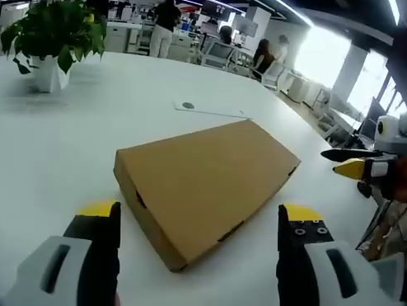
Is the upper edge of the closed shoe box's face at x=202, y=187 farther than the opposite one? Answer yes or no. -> yes
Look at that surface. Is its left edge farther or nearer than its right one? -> nearer
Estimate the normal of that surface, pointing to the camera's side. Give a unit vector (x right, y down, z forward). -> (0.30, -0.71, -0.64)
